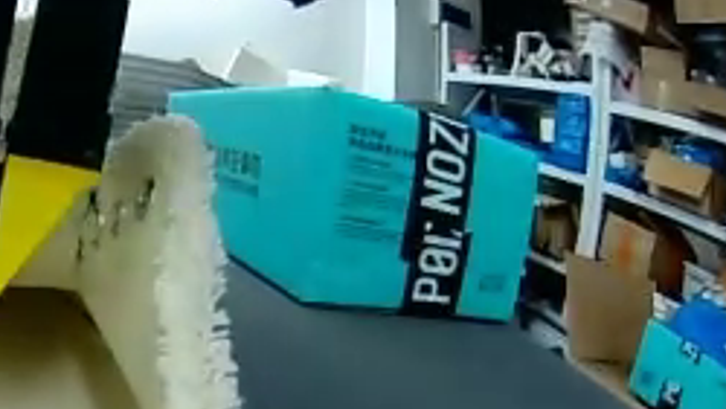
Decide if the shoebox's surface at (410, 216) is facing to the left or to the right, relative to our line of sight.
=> right
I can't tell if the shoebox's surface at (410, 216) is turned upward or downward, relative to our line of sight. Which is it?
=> down
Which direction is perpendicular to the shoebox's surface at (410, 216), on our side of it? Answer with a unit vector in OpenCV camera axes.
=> x=0.55, y=0.18, z=-0.82
